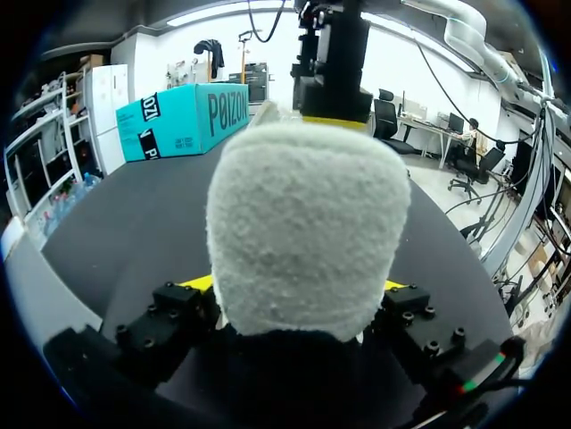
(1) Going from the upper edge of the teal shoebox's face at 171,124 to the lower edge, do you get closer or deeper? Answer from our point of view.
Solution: Deeper.
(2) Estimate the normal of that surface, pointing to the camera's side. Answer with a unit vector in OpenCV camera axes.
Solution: [-0.05, 0.62, -0.79]
